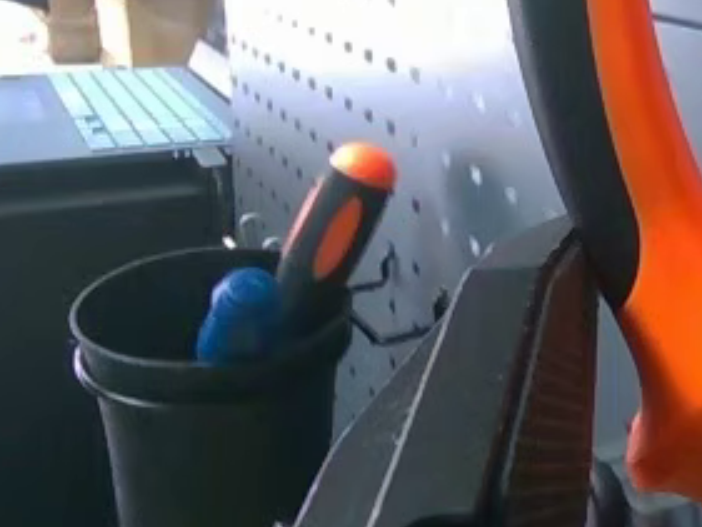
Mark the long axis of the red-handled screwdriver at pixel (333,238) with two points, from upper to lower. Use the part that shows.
(370,145) and (295,335)
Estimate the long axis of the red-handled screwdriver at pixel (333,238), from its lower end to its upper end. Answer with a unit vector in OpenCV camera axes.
[0.32, -0.89, -0.33]
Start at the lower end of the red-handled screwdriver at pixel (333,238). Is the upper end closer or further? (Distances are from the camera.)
closer
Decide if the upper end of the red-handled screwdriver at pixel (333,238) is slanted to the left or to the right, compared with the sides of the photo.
to the right
